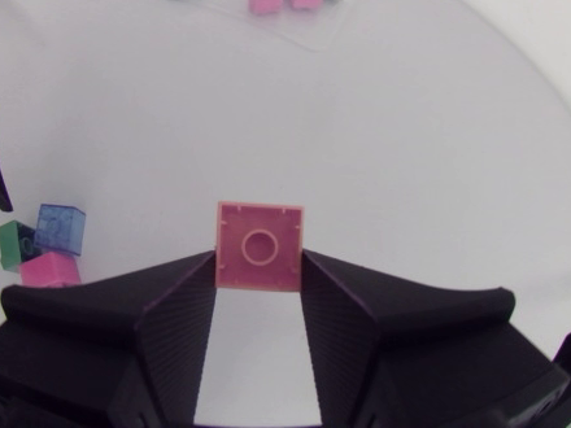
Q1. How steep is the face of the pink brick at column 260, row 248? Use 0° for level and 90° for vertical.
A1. 15°

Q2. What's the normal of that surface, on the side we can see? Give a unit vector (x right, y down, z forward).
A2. [0.04, -0.05, -1.00]

